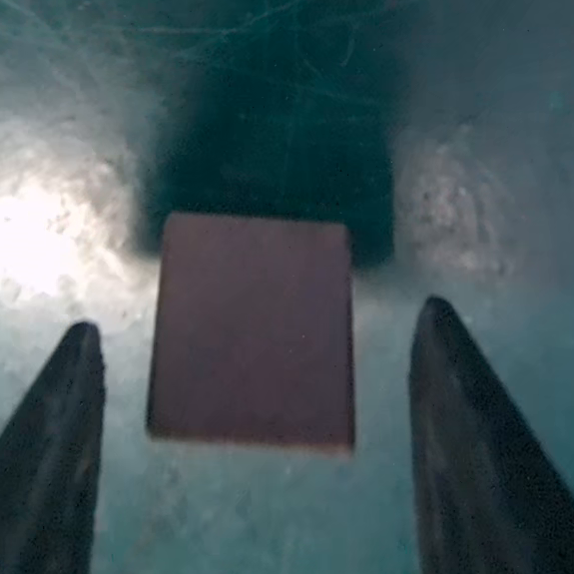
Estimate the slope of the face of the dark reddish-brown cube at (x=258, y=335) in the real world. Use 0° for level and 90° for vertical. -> 46°
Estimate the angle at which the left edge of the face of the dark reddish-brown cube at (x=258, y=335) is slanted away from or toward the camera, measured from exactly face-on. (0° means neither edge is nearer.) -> 1° toward
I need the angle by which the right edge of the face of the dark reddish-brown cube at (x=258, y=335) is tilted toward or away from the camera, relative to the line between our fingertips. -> 2° toward
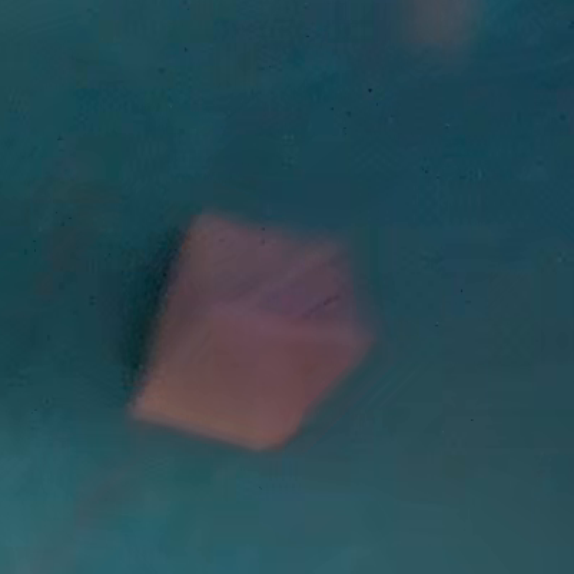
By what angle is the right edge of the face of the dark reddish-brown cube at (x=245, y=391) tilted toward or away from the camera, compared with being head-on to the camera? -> 7° away
